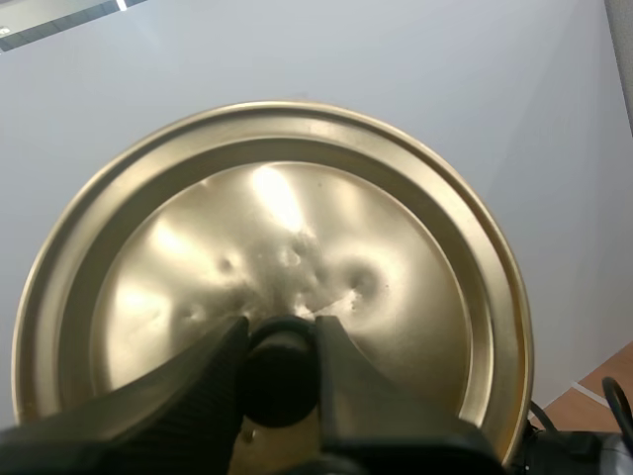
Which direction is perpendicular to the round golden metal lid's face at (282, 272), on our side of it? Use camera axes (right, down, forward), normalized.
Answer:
x=-0.03, y=-0.06, z=-1.00
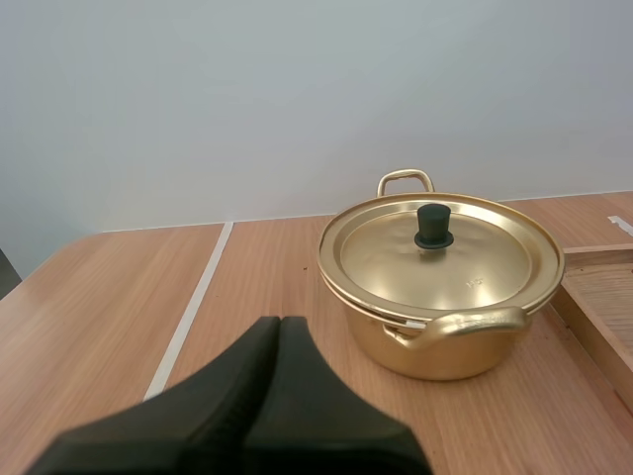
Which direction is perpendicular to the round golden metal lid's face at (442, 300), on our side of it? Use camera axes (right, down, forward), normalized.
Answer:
x=-0.12, y=-0.86, z=-0.49
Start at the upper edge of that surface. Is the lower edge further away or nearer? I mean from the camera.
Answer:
nearer
